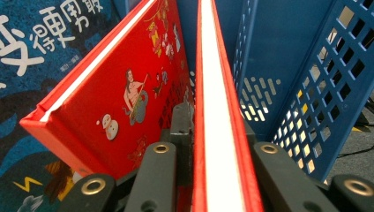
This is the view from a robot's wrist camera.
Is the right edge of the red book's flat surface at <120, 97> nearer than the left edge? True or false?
False.
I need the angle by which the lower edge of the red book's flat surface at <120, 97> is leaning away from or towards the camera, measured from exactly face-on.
2° towards.
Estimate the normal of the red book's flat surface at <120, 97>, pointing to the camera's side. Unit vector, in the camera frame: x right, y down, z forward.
x=0.97, y=0.00, z=-0.26
